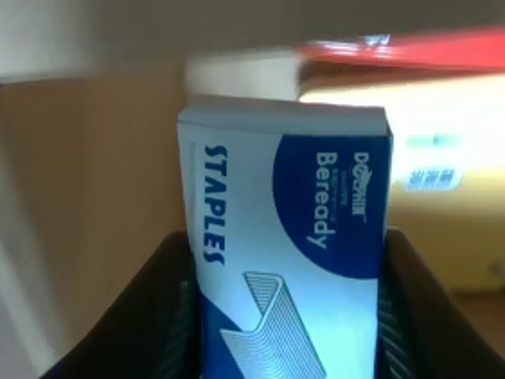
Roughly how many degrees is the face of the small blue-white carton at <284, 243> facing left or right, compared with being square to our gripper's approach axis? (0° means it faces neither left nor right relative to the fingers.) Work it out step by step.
Normal (right, down, forward): [-0.05, 0.41, -0.91]
Fingers: [0.04, -0.63, 0.78]
Result: Left by 1°.
